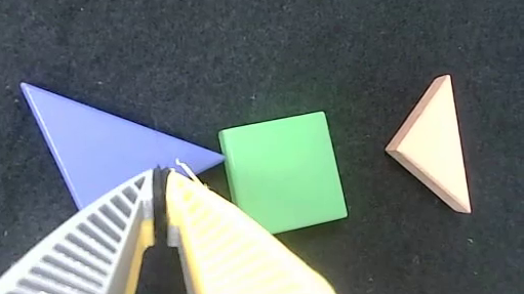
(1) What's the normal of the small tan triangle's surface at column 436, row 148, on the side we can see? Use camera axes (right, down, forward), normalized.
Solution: [0.35, -0.02, -0.94]
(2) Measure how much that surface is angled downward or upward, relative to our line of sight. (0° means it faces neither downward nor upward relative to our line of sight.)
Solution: 2° up.
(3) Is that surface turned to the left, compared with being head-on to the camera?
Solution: Nope.
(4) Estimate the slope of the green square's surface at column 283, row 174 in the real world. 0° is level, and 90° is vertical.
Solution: 2°.
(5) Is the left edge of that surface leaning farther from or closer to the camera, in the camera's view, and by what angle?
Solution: 20° closer.
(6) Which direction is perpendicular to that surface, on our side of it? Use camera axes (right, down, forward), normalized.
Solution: [0.30, -0.05, -0.95]
